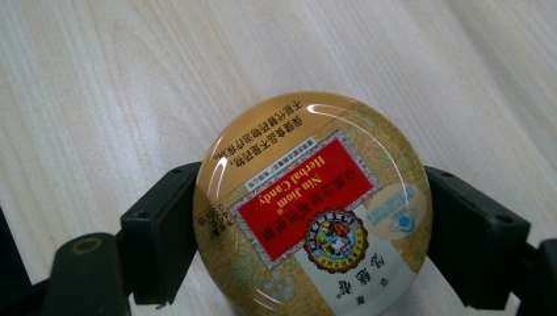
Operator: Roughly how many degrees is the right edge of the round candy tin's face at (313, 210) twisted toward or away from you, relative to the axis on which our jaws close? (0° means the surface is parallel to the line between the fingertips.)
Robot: Toward me by 1°.
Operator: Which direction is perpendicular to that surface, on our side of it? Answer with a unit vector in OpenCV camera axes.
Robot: (0.00, -0.14, -0.99)
